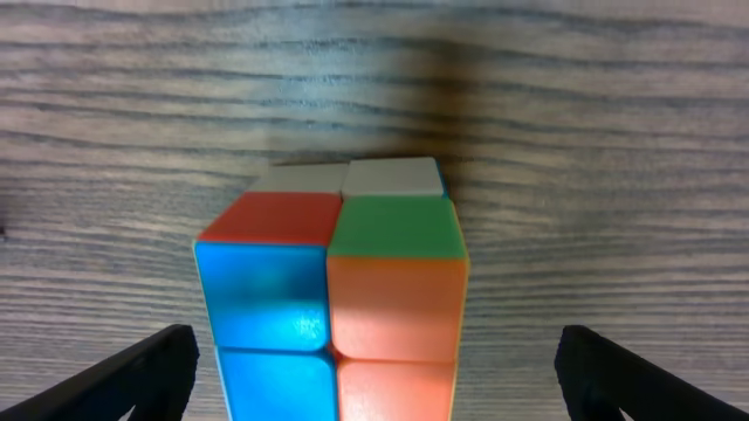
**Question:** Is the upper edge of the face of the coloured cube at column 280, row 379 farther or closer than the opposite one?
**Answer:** closer

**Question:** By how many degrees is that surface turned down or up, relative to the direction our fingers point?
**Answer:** 0°

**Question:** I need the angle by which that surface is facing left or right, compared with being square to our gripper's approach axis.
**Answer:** 3° left

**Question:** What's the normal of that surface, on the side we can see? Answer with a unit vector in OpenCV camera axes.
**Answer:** [-0.06, 0.41, -0.91]

